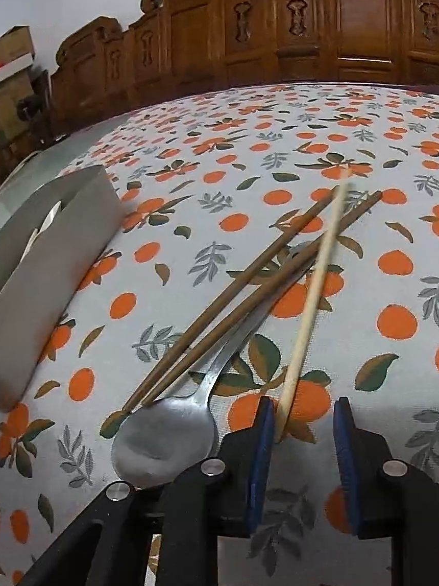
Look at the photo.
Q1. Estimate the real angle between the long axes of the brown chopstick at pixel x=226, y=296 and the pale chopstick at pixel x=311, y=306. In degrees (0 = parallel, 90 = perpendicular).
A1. 21 degrees

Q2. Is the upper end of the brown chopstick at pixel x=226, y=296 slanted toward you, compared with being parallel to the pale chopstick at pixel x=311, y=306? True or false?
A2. True

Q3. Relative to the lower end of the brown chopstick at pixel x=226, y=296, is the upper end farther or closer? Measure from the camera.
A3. Farther

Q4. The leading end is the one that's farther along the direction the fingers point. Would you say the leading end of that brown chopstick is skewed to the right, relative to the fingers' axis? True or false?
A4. True

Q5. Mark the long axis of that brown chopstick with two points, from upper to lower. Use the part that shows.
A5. x=338, y=189 and x=124, y=412

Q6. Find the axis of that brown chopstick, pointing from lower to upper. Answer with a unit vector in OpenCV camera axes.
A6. x=0.66, y=-0.67, z=0.34

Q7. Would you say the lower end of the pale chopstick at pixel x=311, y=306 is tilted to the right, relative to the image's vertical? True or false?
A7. False

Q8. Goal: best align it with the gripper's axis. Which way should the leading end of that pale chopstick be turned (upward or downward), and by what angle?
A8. Turn it 43 degrees down

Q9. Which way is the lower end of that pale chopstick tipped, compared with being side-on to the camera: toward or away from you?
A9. Toward

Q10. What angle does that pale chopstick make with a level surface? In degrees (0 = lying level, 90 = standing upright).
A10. 1 degree

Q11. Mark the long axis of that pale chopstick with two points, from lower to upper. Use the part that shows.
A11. x=275, y=441 and x=346, y=173

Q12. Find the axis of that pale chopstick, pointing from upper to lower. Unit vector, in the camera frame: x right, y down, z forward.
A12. x=-0.36, y=0.77, z=-0.53

